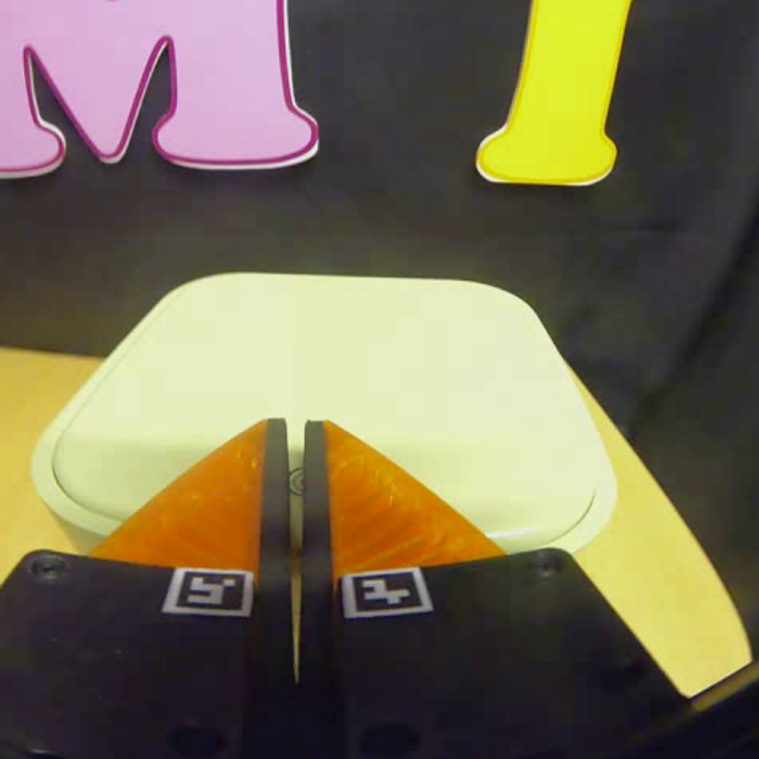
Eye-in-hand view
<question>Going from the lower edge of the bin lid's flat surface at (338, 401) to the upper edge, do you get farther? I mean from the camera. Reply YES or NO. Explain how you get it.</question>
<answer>Normal (right, down, forward): (0.07, -0.75, -0.65)
Result: YES</answer>
